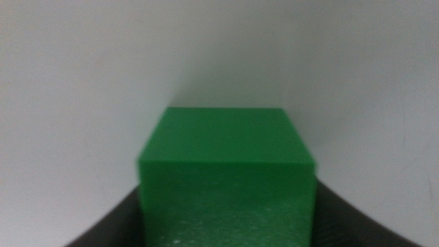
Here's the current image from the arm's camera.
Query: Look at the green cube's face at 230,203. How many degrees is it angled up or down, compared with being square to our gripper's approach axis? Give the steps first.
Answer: Normal (right, down, forward): (0.04, 0.22, -0.97)
Fingers: (-0.01, -0.37, 0.93)
Result: 9° up
